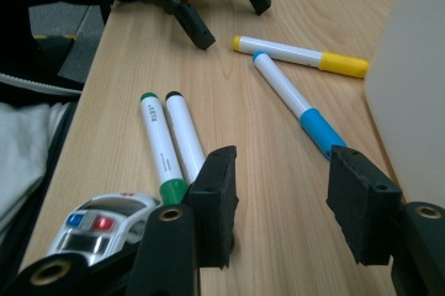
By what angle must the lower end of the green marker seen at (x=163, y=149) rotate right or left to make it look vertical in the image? turn it 16° left
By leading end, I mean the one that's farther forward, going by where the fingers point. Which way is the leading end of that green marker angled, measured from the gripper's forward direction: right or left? left
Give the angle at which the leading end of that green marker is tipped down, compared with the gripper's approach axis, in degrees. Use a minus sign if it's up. -36
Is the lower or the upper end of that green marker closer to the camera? the lower end
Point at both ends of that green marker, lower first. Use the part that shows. (x=178, y=203) and (x=147, y=93)
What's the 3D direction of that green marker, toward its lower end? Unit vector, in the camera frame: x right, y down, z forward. [0.32, 0.74, -0.59]
